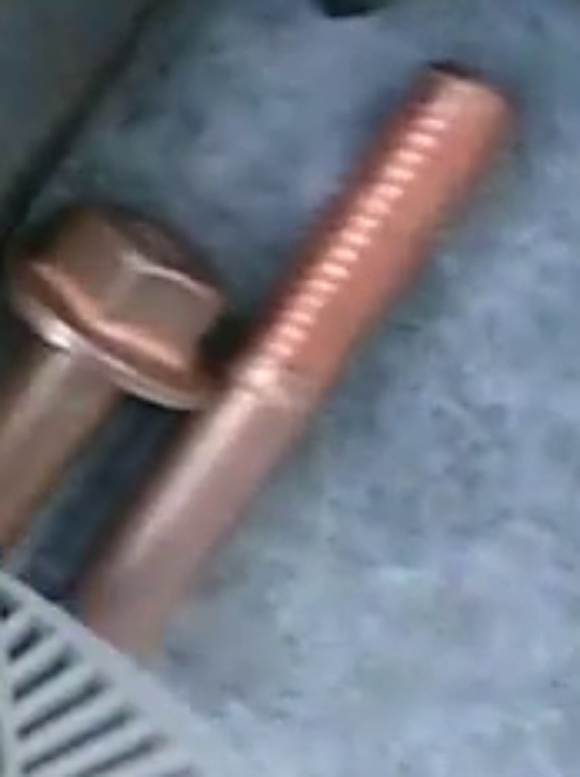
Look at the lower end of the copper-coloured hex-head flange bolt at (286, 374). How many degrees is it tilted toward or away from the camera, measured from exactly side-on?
8° away from the camera.
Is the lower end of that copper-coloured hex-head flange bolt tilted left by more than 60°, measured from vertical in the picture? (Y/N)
N
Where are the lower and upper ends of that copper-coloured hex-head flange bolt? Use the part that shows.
(102, 637) and (488, 87)
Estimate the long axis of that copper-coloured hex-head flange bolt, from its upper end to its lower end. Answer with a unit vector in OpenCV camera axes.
(-0.55, 0.83, 0.14)
